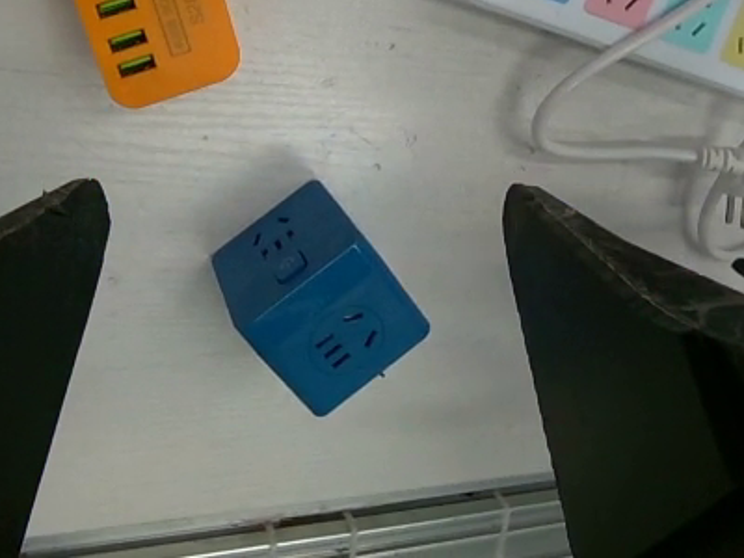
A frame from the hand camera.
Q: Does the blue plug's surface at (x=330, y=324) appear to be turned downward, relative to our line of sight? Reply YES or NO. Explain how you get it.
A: Normal (right, down, forward): x=0.36, y=0.49, z=-0.79
Result: YES
